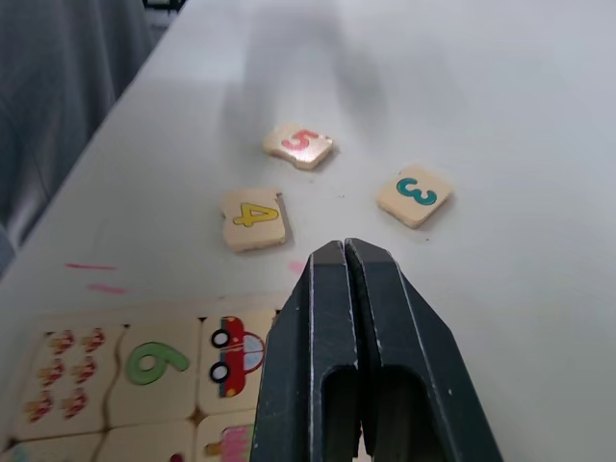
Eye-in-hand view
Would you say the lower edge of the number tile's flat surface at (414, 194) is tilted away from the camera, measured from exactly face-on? No
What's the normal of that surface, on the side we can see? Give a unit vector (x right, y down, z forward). x=0.00, y=-0.68, z=-0.74
